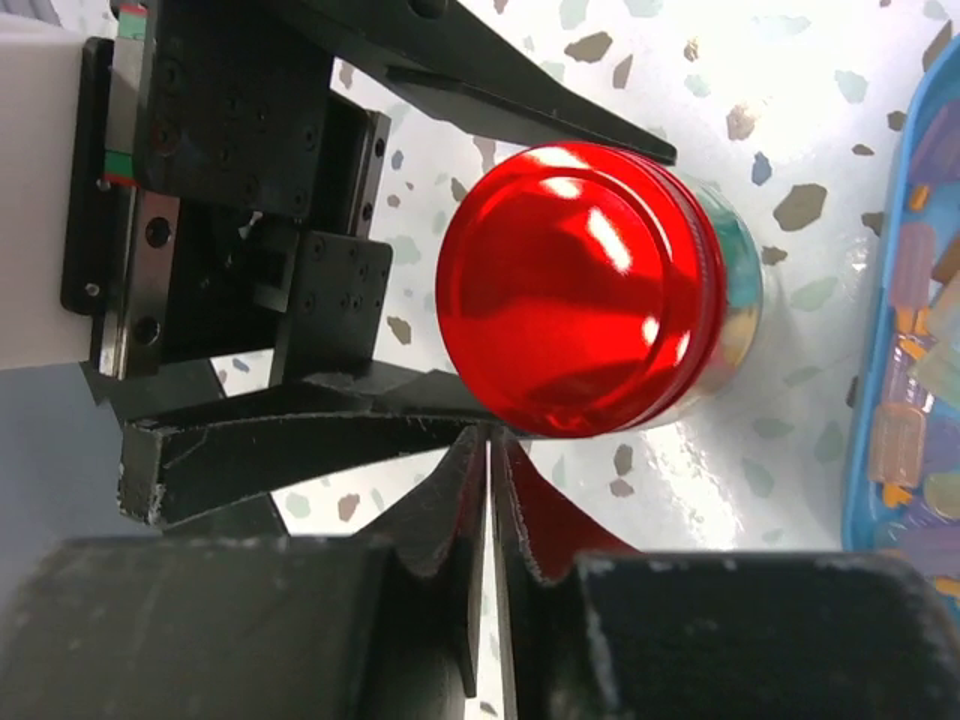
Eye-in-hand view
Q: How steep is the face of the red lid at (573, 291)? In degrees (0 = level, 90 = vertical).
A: 3 degrees
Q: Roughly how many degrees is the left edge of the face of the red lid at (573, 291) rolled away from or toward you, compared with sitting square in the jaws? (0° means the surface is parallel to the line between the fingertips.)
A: 32 degrees away
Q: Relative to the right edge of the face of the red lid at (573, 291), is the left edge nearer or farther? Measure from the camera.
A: farther
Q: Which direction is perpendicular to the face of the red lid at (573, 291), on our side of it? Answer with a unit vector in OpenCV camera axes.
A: [-0.55, 0.05, -0.84]
